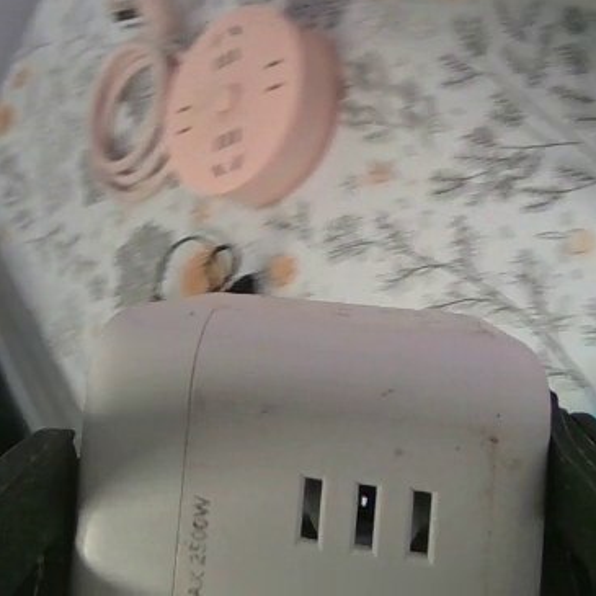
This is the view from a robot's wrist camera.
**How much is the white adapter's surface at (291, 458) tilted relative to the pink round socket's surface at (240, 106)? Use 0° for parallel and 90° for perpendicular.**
35°

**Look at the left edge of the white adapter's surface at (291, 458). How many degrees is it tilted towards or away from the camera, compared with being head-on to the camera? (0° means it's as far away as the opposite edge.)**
away by 7°

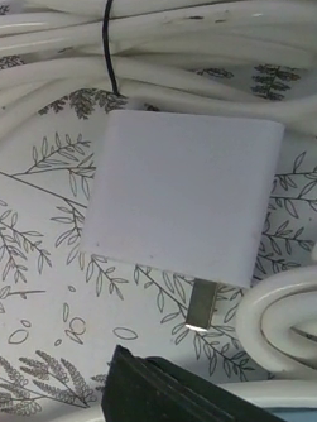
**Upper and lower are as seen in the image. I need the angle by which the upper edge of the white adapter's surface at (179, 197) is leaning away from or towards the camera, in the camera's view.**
away by 11°

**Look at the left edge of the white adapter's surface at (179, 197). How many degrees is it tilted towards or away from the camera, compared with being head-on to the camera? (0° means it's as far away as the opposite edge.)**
away by 4°

